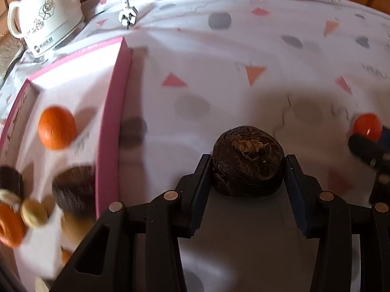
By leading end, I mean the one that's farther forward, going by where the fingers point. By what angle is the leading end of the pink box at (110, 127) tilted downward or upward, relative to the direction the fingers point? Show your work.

Ends: upper (130, 40); lower (109, 218)
Axis, lower to upper (right, down, forward): x=-0.17, y=-0.85, z=0.51
Fingers: x=0.24, y=-0.45, z=0.86
Result: upward by 35 degrees

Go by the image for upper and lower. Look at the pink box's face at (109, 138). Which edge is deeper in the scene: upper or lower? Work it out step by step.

Normal (right, down, forward): x=0.98, y=-0.21, z=-0.02
Result: the upper edge

